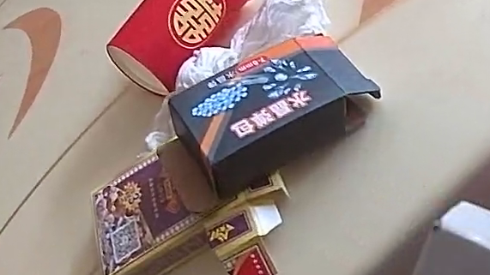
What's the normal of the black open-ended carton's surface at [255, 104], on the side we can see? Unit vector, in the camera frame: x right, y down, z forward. [-0.12, -0.66, -0.74]
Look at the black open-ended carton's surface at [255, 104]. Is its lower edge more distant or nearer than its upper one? Nearer
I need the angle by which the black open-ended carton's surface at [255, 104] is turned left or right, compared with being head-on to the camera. Left by 8 degrees
